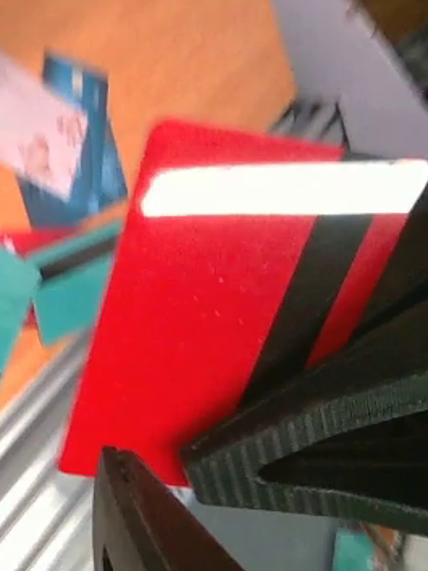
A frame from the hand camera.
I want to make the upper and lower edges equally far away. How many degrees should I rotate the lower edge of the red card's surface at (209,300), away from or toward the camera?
Turn it 31 degrees toward the camera

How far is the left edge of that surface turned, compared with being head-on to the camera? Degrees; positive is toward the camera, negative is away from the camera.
19

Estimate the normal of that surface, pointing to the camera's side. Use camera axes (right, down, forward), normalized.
(0.29, 0.48, -0.83)

